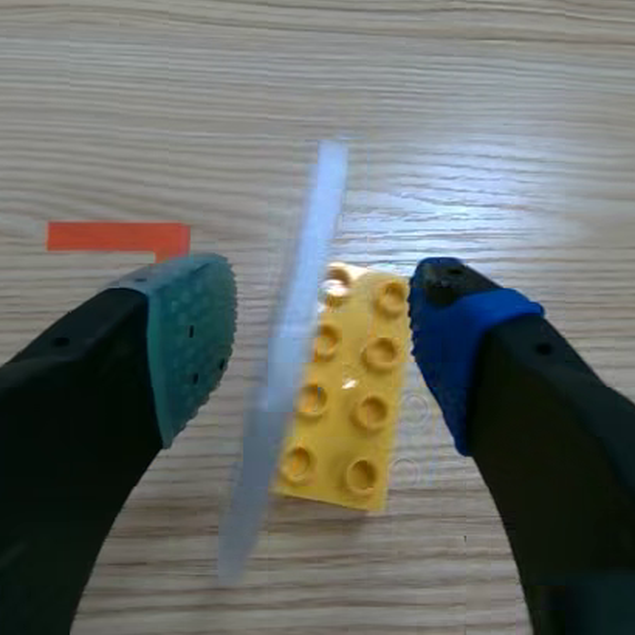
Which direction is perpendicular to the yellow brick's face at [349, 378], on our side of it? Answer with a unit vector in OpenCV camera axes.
[0.12, -0.29, -0.95]
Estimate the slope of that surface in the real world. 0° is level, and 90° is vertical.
2 degrees.
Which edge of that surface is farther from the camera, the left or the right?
Right.
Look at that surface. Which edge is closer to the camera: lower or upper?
Lower.
